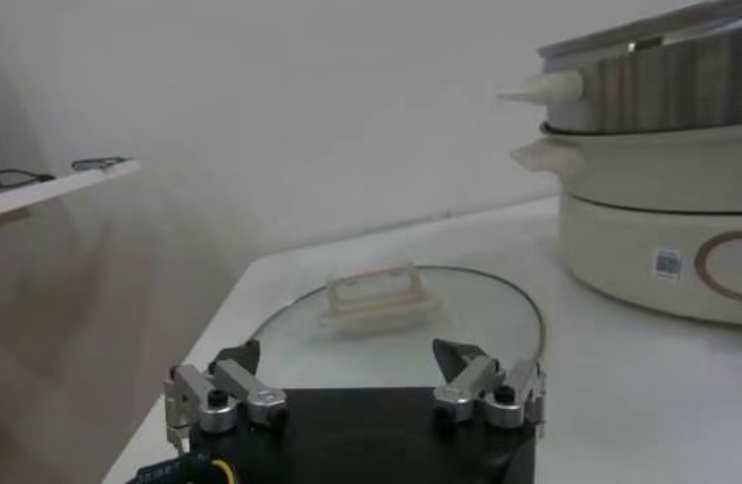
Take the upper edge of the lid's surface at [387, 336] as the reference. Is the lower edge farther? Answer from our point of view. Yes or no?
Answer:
No
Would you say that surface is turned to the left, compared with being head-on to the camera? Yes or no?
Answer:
Yes
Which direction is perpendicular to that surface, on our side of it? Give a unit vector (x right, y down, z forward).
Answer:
[-0.20, -0.93, -0.32]
